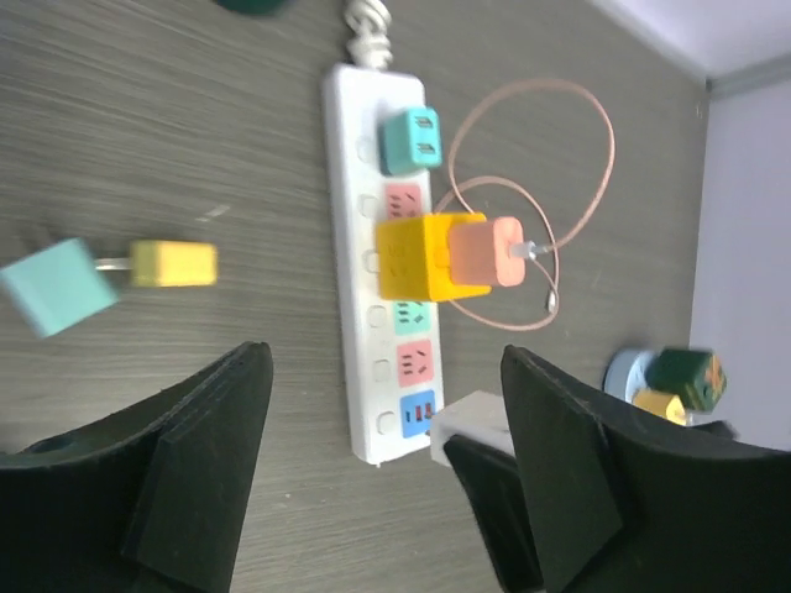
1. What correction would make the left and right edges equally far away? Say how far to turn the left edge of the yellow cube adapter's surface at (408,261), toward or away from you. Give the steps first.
Normal (right, down, forward): (-0.81, 0.12, -0.58)
Result: Turn it toward me by 53°.
